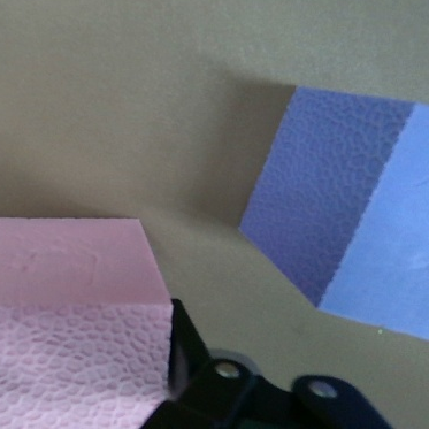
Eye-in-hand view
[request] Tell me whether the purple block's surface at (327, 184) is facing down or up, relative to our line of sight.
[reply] up
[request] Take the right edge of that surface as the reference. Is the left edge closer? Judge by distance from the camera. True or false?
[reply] false
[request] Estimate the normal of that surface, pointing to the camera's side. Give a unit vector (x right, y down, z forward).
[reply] (-0.88, -0.25, -0.40)
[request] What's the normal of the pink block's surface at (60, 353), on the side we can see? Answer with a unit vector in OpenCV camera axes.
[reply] (0.32, 0.34, -0.89)
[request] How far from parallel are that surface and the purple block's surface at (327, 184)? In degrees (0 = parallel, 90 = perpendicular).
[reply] 89 degrees
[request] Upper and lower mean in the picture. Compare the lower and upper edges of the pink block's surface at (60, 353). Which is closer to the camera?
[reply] the upper edge
